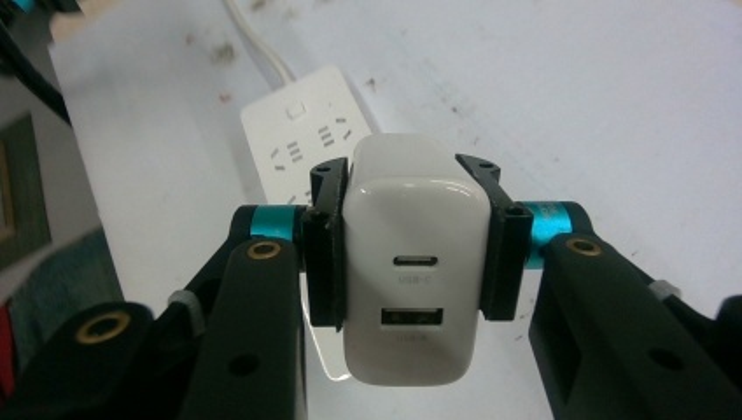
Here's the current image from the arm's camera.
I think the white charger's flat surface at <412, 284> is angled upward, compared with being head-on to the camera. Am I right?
no
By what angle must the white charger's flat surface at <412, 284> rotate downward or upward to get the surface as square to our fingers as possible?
turn it up by 3°
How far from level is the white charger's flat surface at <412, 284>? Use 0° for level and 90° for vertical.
43°
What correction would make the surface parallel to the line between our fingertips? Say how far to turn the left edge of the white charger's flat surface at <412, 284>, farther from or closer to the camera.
turn it closer to the camera by 2°
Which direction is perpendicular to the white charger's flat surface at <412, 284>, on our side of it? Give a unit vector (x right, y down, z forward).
[-0.02, 0.35, -0.94]
